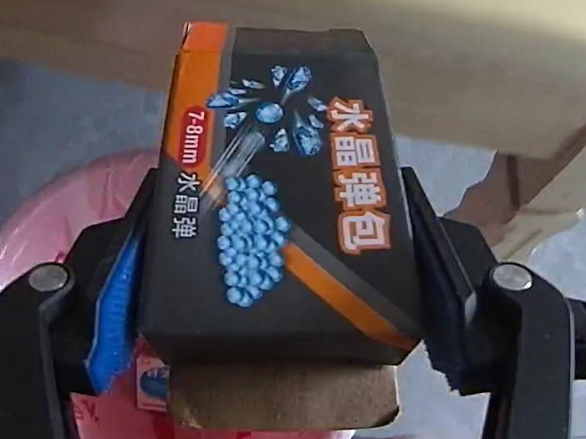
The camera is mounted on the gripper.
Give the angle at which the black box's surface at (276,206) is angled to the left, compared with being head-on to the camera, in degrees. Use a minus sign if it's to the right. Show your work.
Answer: Normal (right, down, forward): (0.03, -0.47, -0.88)
Result: 0
